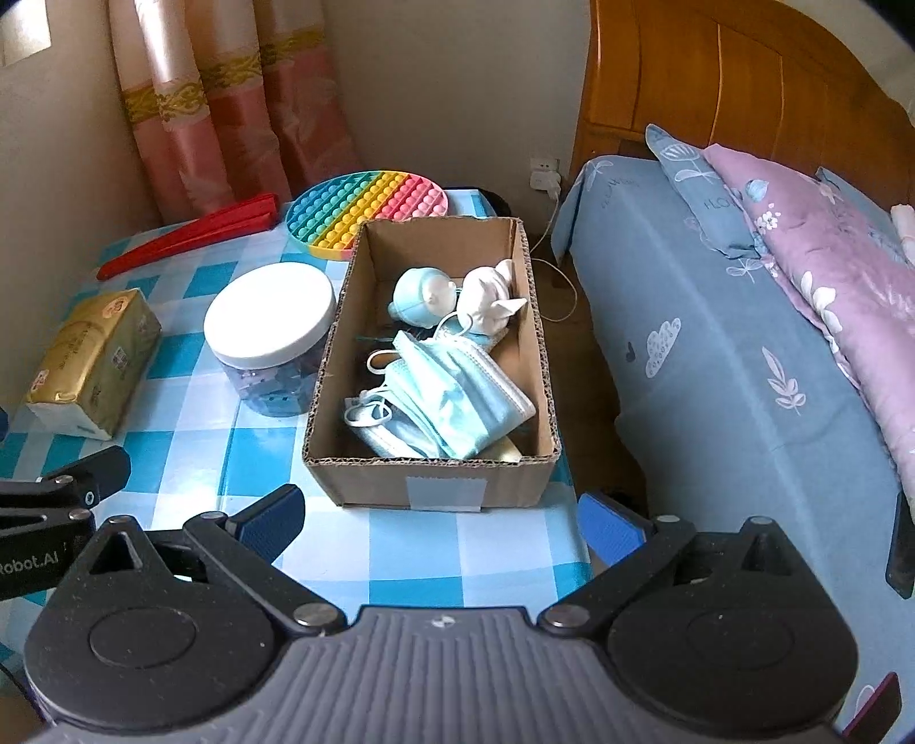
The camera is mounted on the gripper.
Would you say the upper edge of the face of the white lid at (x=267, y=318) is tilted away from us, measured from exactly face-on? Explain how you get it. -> Normal (right, down, forward): (0.02, -0.60, -0.80)
Result: Yes.
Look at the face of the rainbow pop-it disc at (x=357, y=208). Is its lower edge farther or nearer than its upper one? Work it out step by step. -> Normal (right, down, forward): (0.05, -0.62, -0.79)
Result: Nearer.
